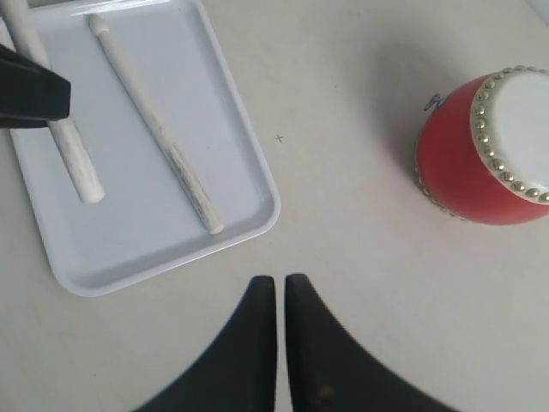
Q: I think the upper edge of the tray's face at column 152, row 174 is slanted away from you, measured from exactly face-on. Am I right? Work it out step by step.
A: Normal (right, down, forward): x=0.22, y=-0.21, z=-0.95
Result: Yes
